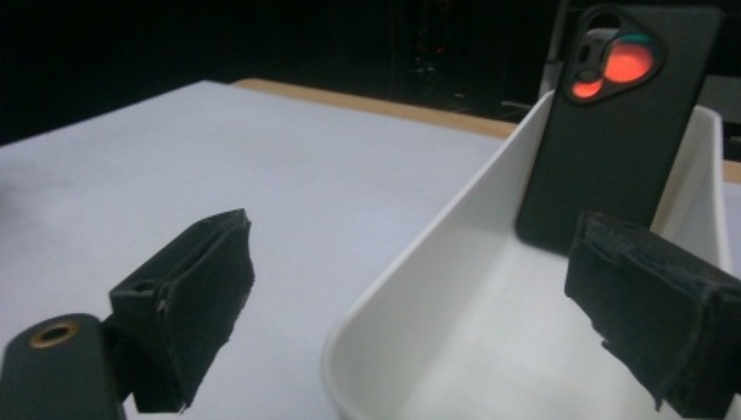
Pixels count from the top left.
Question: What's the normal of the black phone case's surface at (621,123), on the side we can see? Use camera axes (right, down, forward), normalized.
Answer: x=-0.49, y=0.05, z=-0.87

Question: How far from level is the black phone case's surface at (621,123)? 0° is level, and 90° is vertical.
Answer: 61°

